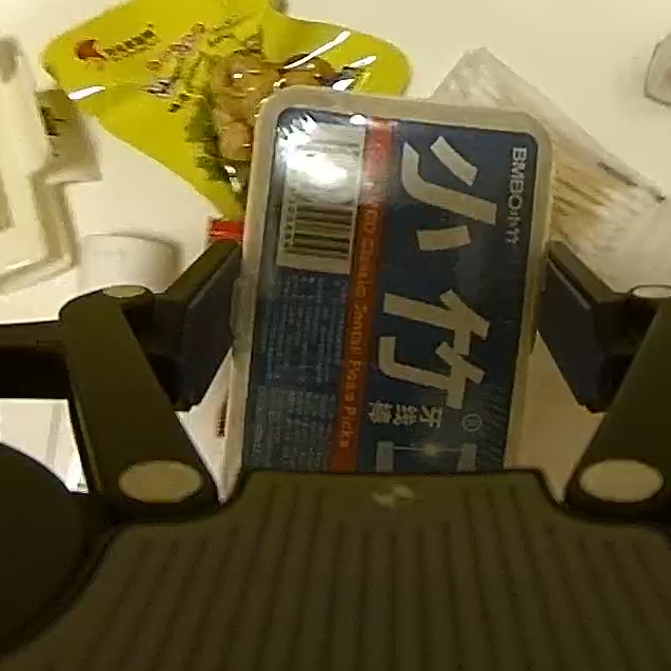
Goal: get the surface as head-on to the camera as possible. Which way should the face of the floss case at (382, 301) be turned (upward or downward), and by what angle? turn it 1° upward
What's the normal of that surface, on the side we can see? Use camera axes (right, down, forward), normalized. [-0.04, 0.06, -1.00]
